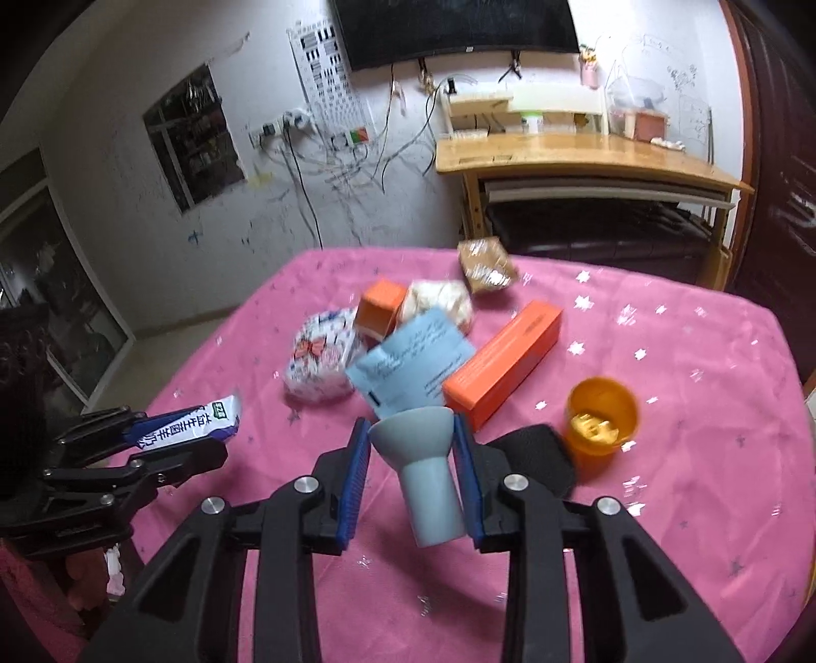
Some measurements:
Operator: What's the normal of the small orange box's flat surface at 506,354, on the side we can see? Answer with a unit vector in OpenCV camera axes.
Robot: (-0.23, -0.75, -0.62)
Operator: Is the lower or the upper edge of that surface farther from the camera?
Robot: upper
